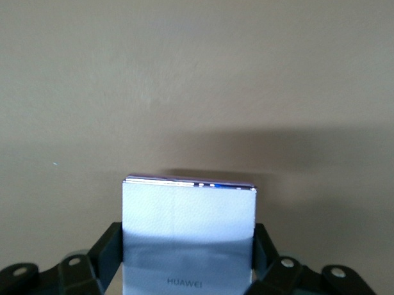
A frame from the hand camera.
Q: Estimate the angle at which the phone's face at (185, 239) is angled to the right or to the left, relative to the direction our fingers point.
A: Left by 6°
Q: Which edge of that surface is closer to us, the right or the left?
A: Right
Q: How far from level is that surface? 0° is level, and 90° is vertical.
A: 4°
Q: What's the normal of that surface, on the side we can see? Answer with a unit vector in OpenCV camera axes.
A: [-0.13, 0.06, -0.99]
